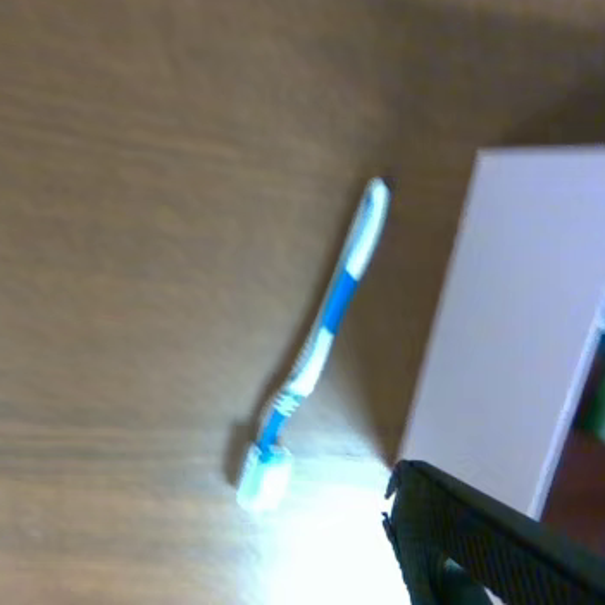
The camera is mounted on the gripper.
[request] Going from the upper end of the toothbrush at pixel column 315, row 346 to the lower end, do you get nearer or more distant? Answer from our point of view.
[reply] More distant
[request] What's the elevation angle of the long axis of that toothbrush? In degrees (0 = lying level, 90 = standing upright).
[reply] 1 degree
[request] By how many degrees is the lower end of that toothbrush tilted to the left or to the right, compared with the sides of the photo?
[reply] 25 degrees to the left
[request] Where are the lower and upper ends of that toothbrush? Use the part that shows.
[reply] column 242, row 506 and column 390, row 181
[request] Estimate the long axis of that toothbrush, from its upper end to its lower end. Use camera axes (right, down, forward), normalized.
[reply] x=-0.39, y=0.92, z=0.10
